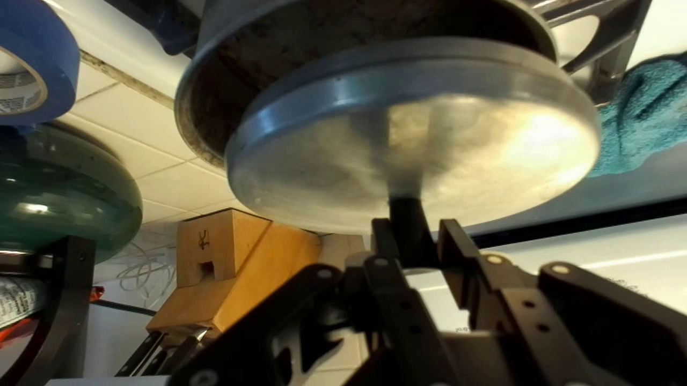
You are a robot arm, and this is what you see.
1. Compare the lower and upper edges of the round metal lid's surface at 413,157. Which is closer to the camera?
The upper edge
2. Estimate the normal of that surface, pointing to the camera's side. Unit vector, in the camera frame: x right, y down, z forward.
x=0.05, y=0.92, z=-0.40
